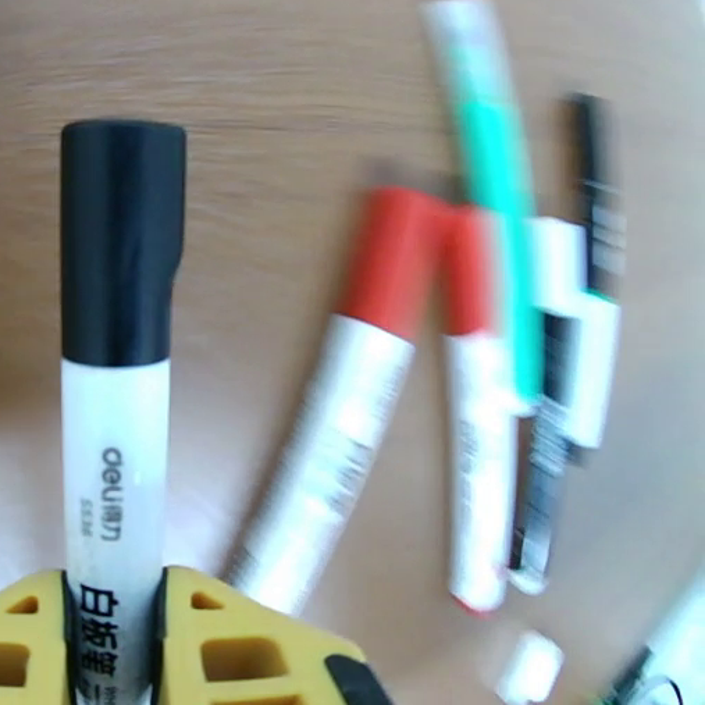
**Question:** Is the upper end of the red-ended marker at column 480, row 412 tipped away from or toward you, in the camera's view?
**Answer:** toward

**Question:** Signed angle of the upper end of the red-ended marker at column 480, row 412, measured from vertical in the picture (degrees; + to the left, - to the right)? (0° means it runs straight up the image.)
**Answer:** 3

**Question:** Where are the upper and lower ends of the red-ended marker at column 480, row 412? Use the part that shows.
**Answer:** column 454, row 208 and column 474, row 614

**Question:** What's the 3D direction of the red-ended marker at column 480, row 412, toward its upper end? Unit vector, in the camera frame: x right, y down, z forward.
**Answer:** [-0.17, -0.94, -0.29]

